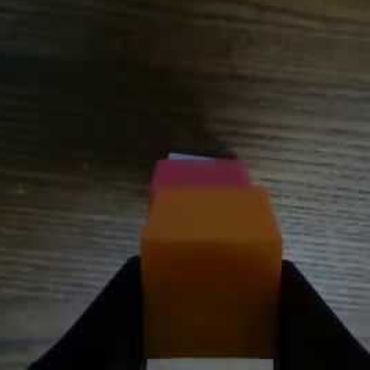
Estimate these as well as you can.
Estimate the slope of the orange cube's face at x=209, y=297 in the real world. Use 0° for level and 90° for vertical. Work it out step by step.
Normal (right, down, forward): x=-0.04, y=0.22, z=-0.97
Up: x=-0.02, y=0.32, z=-0.95
Result: 6°

